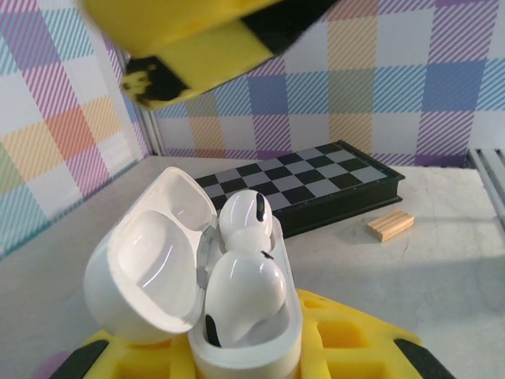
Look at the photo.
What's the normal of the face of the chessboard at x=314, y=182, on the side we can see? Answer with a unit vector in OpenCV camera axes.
x=-0.13, y=-0.86, z=-0.50
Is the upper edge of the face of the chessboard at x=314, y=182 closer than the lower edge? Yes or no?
no
